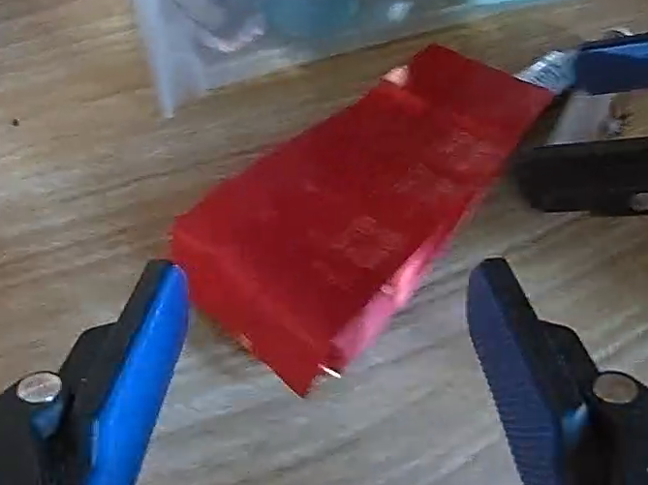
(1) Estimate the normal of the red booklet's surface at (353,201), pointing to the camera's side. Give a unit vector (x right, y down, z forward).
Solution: (0.05, -0.61, -0.79)
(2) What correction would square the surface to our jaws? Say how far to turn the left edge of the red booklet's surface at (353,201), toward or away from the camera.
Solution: Turn it 2 deg away from the camera
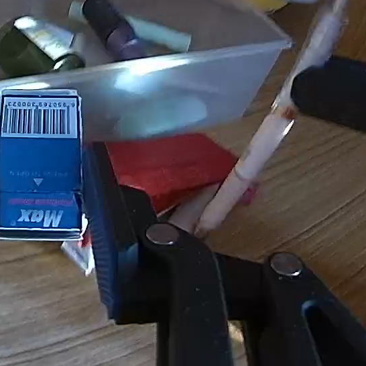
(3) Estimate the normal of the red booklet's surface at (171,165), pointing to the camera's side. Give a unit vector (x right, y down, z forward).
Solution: (0.35, -0.81, -0.47)
